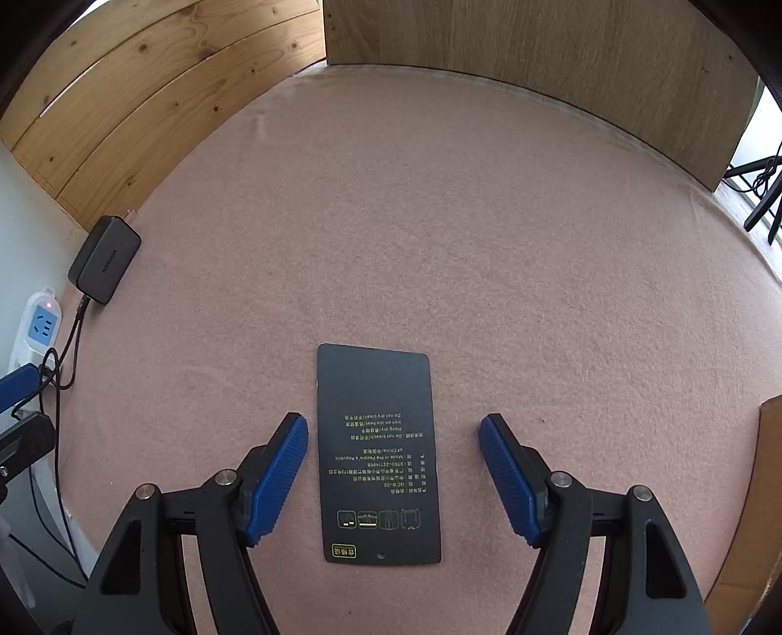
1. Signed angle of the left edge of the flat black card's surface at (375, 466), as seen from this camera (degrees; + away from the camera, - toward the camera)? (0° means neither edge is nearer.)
7
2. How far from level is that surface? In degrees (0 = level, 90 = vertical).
1 degree
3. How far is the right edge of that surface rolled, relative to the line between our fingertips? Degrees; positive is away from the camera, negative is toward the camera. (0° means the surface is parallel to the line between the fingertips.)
-4
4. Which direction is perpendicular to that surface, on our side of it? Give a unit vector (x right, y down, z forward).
x=-0.07, y=-0.41, z=-0.91
